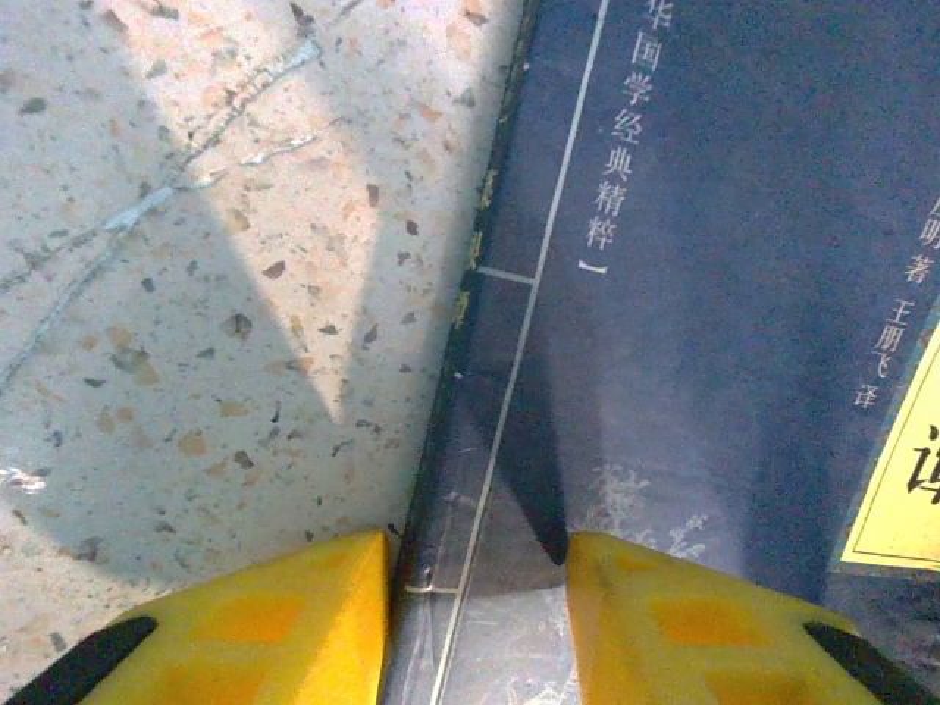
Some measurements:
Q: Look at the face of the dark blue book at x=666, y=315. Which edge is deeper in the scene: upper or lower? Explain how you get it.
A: Normal (right, down, forward): x=0.25, y=0.24, z=-0.94
Result: the lower edge
